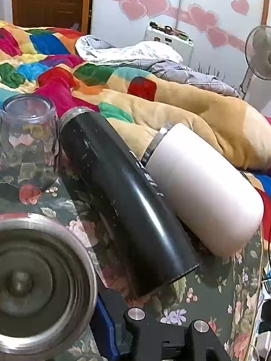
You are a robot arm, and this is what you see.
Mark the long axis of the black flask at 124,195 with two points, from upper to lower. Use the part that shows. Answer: 67,112 and 170,285
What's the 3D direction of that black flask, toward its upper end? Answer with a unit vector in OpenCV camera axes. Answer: (-0.51, -0.73, 0.46)
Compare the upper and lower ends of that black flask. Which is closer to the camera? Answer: the lower end
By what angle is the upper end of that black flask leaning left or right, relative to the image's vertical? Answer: left by 31 degrees
